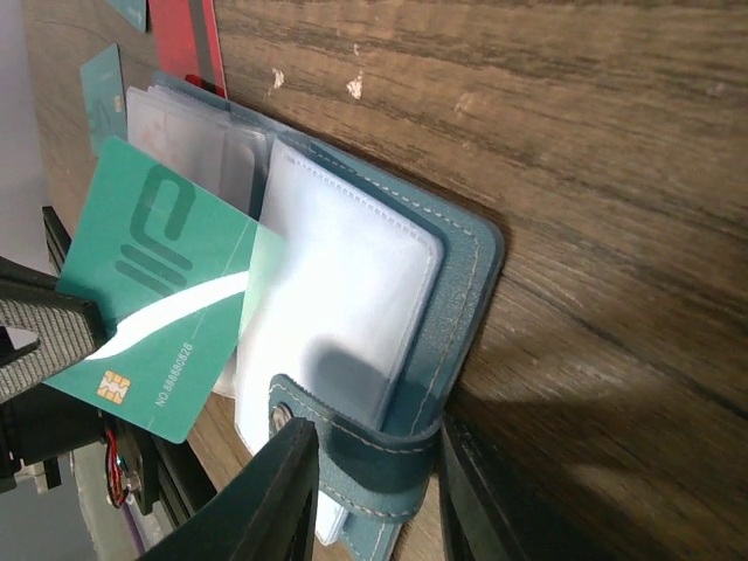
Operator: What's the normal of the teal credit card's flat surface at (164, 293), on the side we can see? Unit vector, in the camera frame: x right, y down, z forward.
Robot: (0.00, 0.37, -0.93)
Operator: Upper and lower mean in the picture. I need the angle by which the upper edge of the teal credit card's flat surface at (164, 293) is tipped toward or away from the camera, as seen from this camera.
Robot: 26° toward the camera
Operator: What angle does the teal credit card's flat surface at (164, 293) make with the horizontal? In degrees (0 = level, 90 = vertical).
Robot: 48°
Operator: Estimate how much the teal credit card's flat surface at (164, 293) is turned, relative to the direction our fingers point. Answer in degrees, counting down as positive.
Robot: -3
